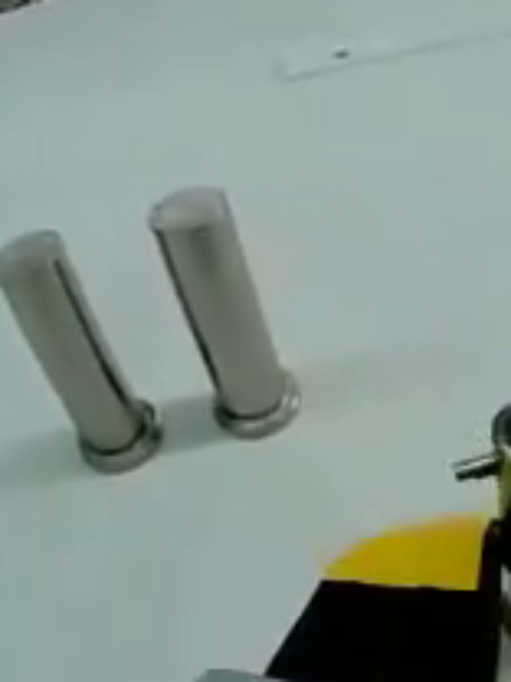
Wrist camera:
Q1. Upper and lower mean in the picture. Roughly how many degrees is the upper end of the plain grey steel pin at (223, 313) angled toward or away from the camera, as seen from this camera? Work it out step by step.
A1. Ends: upper (181, 190); lower (272, 433)
Axis, lower to upper (right, down, forward): x=-0.27, y=-0.74, z=-0.62
Result: toward the camera by 37 degrees

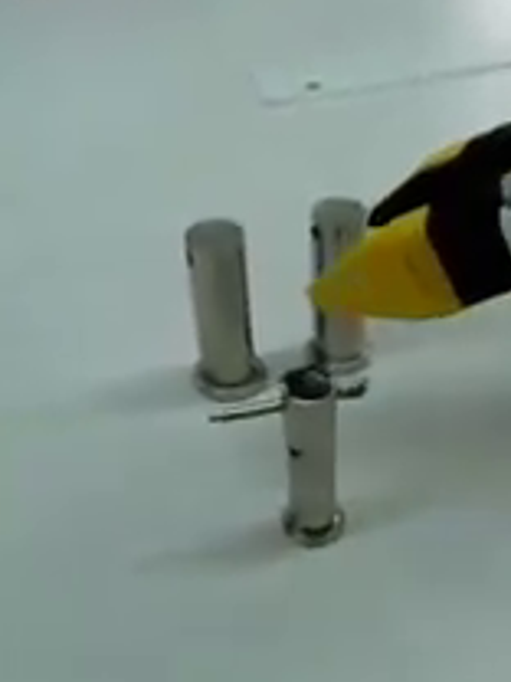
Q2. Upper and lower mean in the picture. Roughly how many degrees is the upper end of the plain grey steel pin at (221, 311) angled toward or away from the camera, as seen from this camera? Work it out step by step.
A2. Ends: upper (213, 220); lower (230, 401)
Axis, lower to upper (right, down, forward): x=-0.04, y=-0.76, z=-0.65
Result: toward the camera by 39 degrees

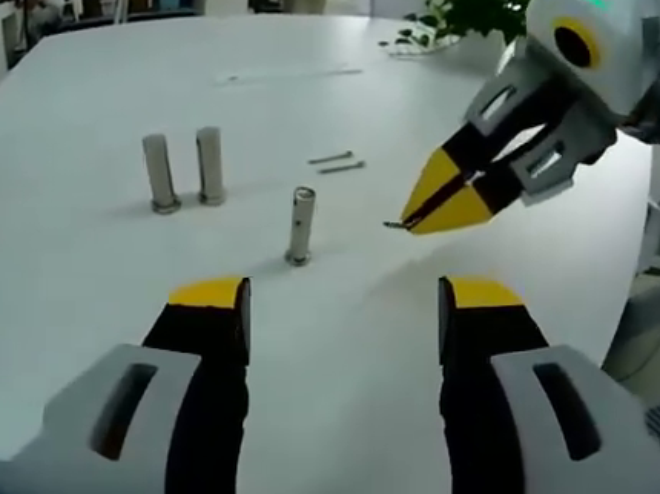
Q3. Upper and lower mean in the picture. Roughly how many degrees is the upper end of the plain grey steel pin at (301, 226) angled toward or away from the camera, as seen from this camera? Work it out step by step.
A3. Ends: upper (305, 187); lower (296, 266)
Axis, lower to upper (right, down, forward): x=0.13, y=-0.67, z=-0.73
Result: toward the camera by 45 degrees

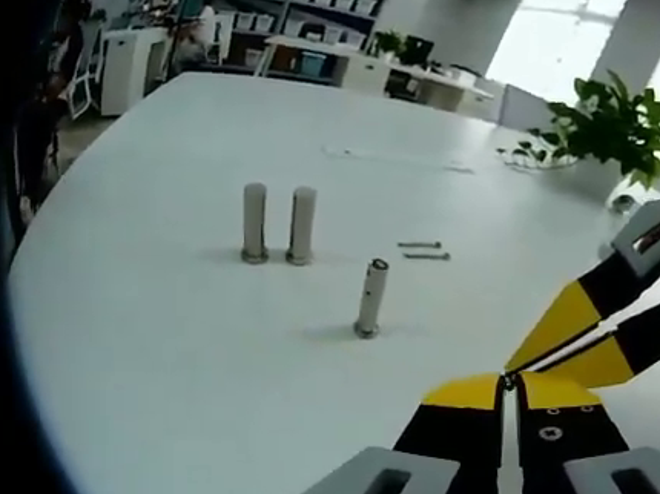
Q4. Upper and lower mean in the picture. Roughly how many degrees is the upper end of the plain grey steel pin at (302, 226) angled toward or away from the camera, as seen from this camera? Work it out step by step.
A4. Ends: upper (306, 187); lower (299, 265)
Axis, lower to upper (right, down, forward): x=0.11, y=-0.81, z=-0.57
Result: toward the camera by 32 degrees

